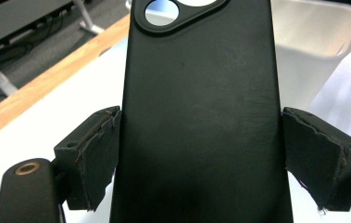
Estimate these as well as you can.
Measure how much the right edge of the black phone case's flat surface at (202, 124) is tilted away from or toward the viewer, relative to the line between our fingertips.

1 degree away from the viewer

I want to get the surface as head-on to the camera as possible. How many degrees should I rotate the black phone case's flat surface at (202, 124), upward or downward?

Turn it 7 degrees downward

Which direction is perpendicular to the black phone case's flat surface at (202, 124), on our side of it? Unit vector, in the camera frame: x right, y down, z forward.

x=-0.01, y=-0.18, z=-0.98

